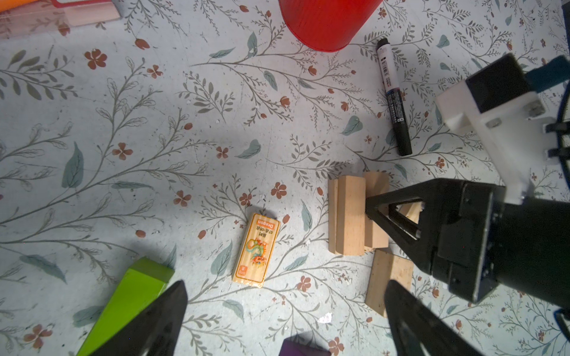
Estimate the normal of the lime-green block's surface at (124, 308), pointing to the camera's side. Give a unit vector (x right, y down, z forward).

x=0.30, y=-0.09, z=-0.95

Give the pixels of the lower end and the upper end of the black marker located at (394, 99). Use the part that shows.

(406, 155) and (381, 38)

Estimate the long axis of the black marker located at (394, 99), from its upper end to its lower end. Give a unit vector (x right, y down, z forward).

x=0.20, y=0.98, z=-0.02

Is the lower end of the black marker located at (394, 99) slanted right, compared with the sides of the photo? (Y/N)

Y

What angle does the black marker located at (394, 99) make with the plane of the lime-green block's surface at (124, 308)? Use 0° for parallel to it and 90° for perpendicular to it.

0°.

